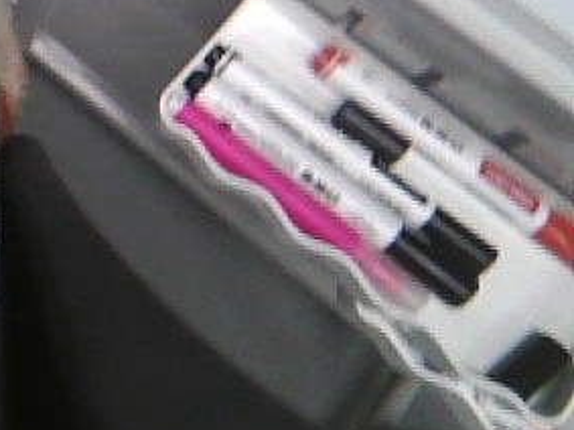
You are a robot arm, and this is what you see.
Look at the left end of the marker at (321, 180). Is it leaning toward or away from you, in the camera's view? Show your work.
Ends: left (191, 77); right (469, 297)
Axis, right to left (right, down, forward): [-0.76, -0.62, -0.18]
Result: toward
